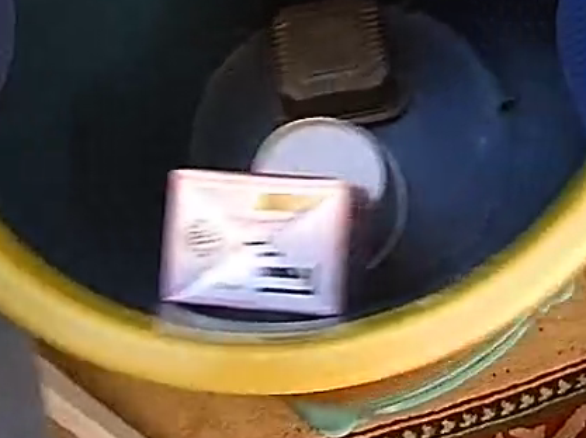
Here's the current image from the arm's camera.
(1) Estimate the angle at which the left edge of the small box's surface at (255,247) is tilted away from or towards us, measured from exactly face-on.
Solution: away from us by 13°
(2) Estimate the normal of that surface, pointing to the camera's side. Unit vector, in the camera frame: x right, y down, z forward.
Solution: [-0.18, -0.02, -0.98]
